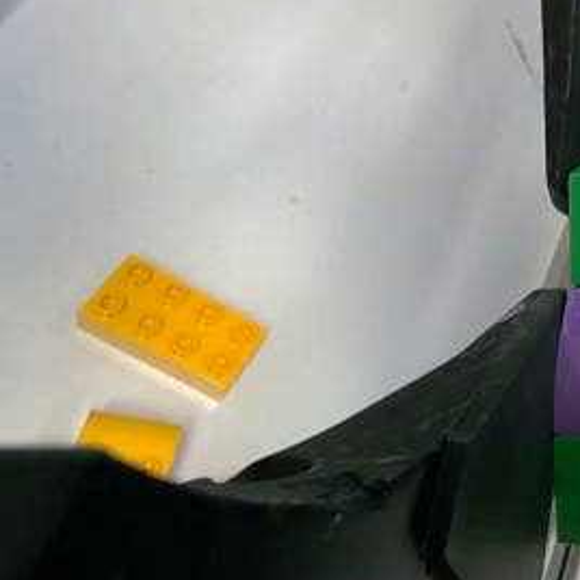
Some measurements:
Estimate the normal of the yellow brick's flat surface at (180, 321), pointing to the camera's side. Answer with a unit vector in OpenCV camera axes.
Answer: [0.16, -0.32, -0.93]
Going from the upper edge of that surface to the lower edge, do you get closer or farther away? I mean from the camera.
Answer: closer
